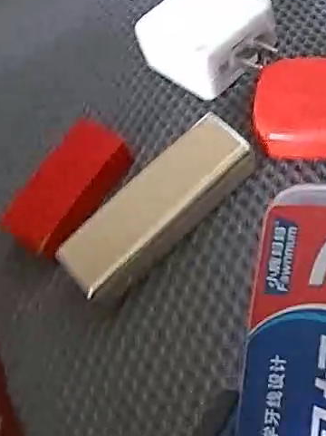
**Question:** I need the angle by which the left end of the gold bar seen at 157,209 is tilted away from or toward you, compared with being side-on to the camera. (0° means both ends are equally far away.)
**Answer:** 7° toward

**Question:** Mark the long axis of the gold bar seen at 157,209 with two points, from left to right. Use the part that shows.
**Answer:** 78,288 and 241,133

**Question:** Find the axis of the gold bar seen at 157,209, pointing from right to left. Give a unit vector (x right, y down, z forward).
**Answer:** [-0.73, 0.68, -0.12]

